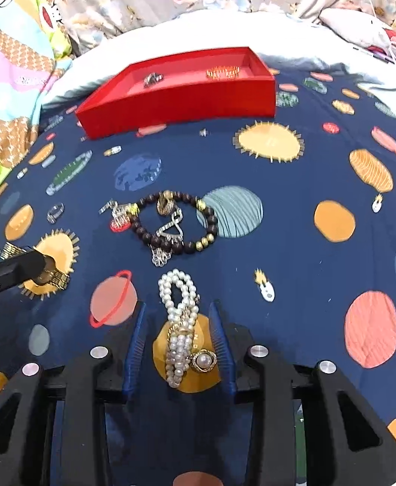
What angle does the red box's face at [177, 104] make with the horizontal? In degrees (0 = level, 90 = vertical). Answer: 89°
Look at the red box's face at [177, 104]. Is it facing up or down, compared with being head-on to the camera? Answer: Down
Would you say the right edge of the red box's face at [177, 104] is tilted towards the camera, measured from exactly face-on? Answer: Yep
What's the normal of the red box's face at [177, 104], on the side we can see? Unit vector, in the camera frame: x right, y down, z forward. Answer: [-0.09, 0.86, -0.50]
